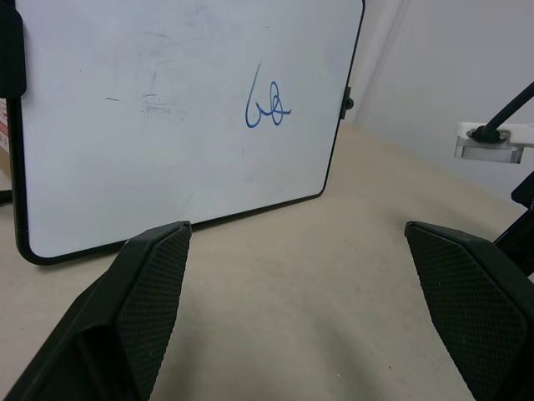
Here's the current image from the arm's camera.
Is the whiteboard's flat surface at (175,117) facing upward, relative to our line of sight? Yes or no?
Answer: No.
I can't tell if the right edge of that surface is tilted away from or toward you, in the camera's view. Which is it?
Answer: Away.
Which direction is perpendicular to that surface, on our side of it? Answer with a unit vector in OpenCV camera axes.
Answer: (0.75, 0.33, -0.58)
